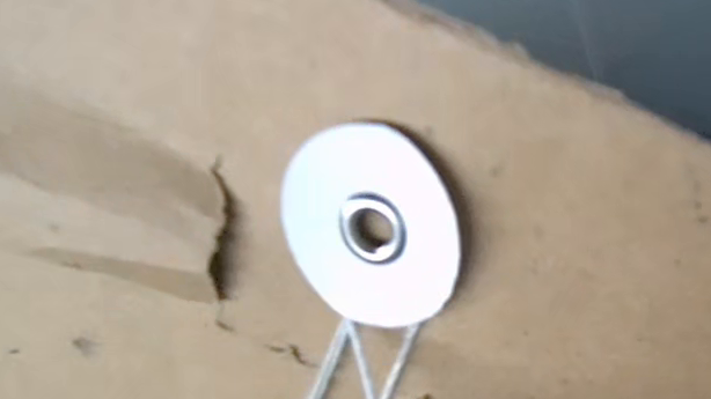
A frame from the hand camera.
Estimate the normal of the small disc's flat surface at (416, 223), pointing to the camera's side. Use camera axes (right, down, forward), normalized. x=-0.35, y=0.37, z=-0.86
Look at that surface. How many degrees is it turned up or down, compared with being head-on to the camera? 24° down.
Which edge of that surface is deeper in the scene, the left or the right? The left edge.
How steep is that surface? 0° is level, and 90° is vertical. 56°.
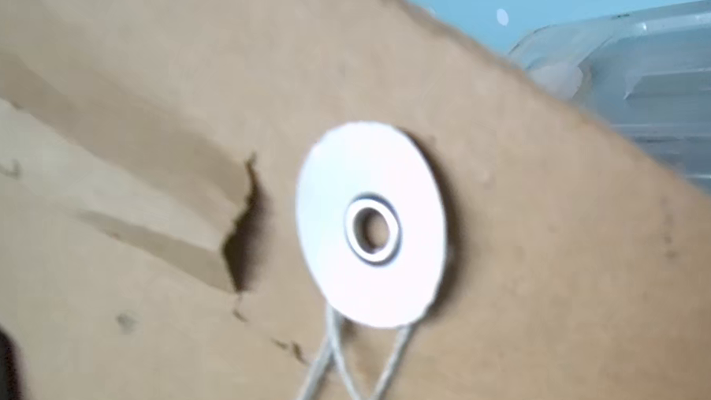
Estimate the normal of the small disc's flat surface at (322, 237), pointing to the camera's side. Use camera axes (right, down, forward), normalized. x=-0.63, y=0.02, z=-0.78
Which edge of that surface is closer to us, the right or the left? The right edge.
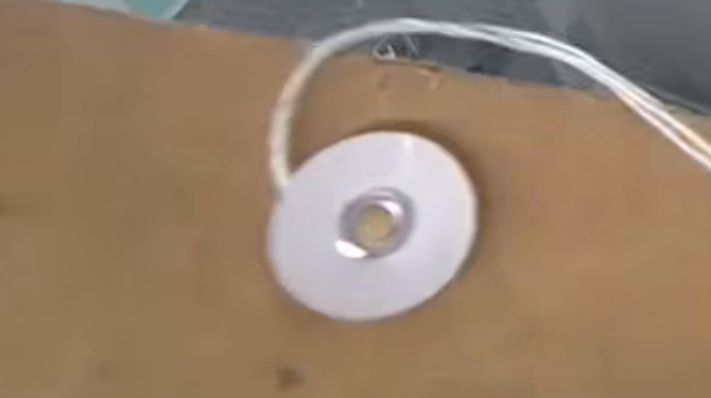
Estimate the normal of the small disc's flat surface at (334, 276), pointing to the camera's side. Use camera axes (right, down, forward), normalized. x=0.00, y=-0.31, z=-0.95
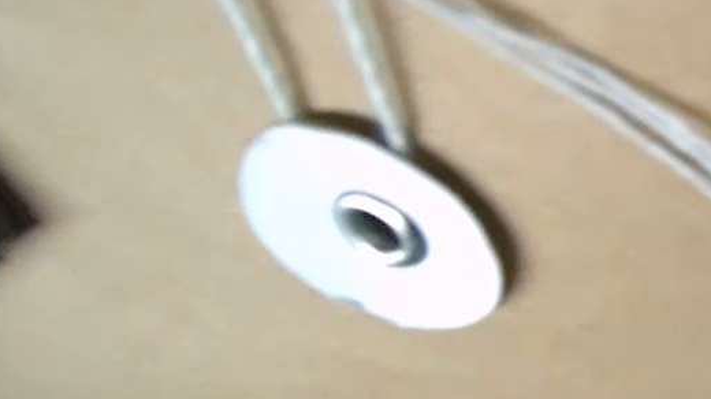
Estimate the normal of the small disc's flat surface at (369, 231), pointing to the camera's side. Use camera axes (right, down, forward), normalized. x=-0.50, y=0.73, z=-0.46
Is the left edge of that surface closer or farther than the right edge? Farther.
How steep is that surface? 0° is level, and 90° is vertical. 56°.
